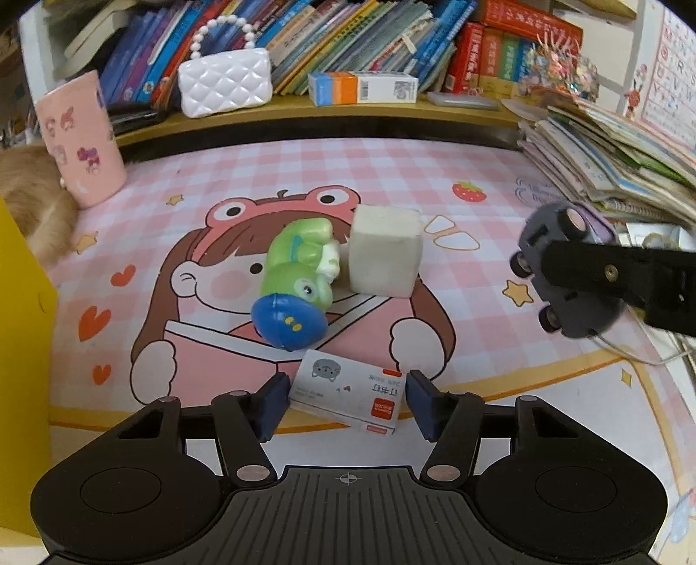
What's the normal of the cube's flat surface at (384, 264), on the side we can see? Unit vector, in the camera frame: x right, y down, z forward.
[-0.08, 0.71, -0.70]

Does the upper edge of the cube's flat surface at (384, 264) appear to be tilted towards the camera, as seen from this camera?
yes

